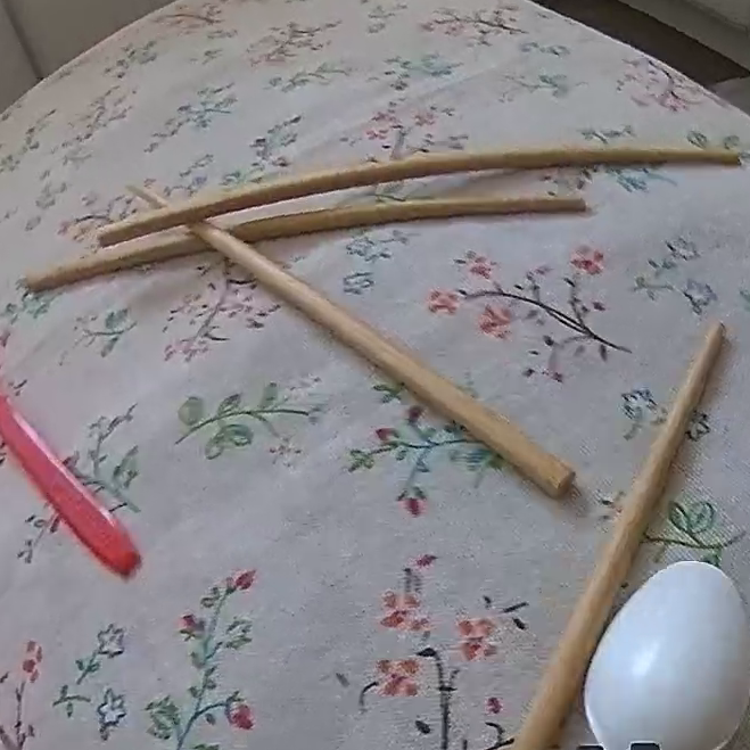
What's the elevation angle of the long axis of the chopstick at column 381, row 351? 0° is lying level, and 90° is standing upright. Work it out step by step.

Ends: left column 192, row 222; right column 570, row 487
Axis, right to left (right, down, forward): x=-0.66, y=-0.49, z=0.57
Up: x=-0.24, y=-0.60, z=-0.76
Result: 1°.

